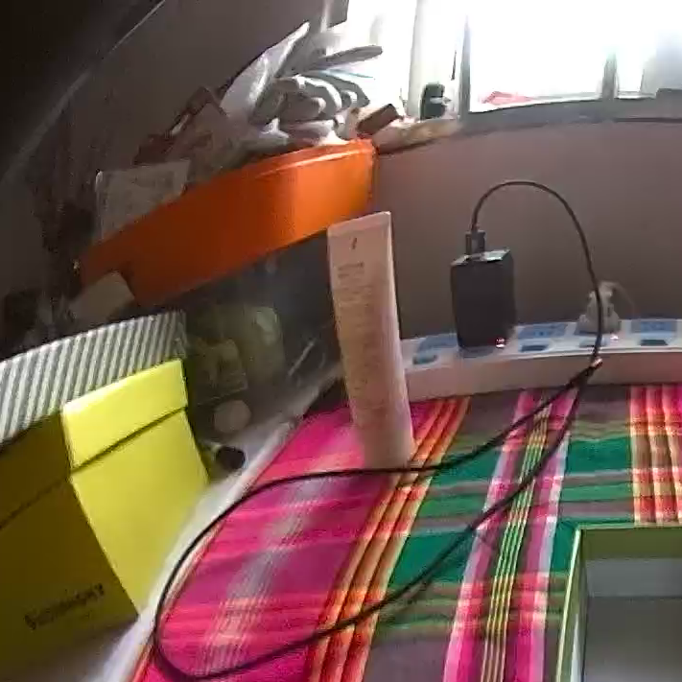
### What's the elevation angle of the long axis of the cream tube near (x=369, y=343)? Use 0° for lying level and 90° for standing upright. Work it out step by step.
Ends: upper (x=359, y=217); lower (x=390, y=468)
Axis, lower to upper (right, down, forward): [-0.22, -0.96, -0.16]
Up: [-0.26, -0.94, -0.24]
Result: 85°

